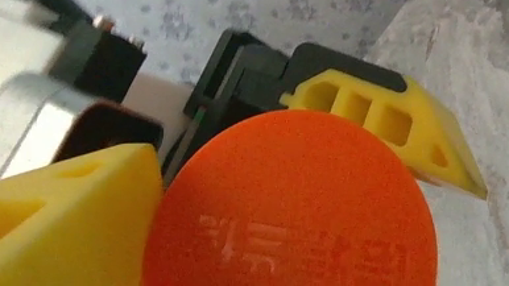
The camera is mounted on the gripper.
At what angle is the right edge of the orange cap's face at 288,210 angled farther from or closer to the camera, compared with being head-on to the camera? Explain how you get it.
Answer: Normal (right, down, forward): [-0.20, -0.07, -0.98]
Result: closer by 8°
